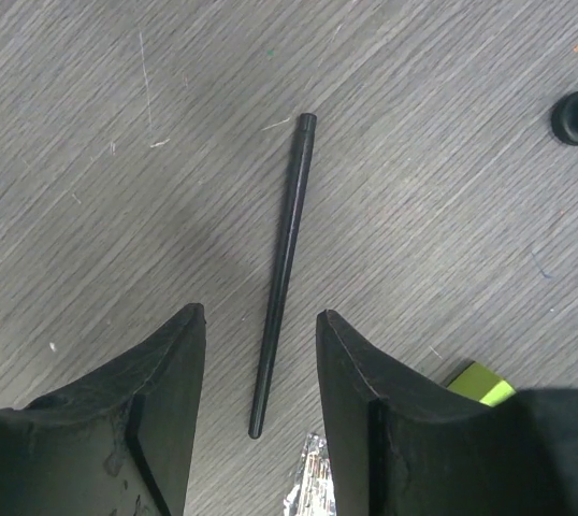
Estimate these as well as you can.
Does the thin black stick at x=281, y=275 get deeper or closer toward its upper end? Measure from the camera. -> Closer
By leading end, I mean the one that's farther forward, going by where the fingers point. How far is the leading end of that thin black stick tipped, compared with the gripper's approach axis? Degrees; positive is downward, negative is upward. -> -46
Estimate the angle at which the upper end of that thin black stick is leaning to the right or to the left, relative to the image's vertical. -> 10° right
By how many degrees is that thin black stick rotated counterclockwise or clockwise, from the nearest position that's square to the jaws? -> 13° CW
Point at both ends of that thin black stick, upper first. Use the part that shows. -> x=308, y=113 and x=253, y=438
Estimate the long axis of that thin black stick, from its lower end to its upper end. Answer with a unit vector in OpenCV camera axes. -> (0.17, -0.98, -0.09)
